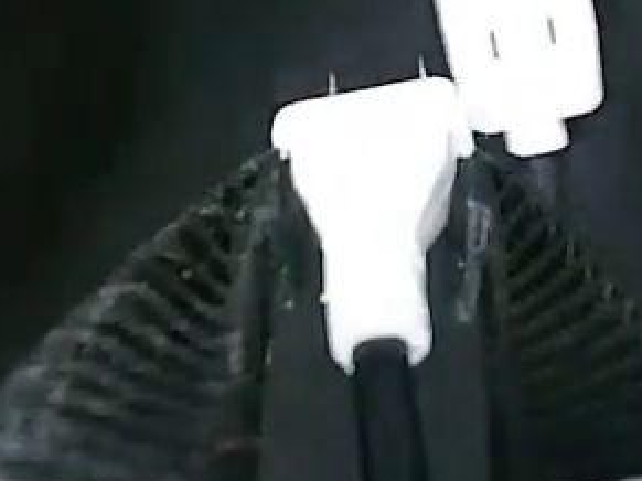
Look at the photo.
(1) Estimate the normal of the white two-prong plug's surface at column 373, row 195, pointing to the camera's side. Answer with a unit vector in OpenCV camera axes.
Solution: x=-0.18, y=-0.40, z=-0.90
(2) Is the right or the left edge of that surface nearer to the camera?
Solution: the right edge
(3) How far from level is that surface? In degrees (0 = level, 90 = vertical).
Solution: 45°
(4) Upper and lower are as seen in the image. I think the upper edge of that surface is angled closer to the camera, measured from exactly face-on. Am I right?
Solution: no
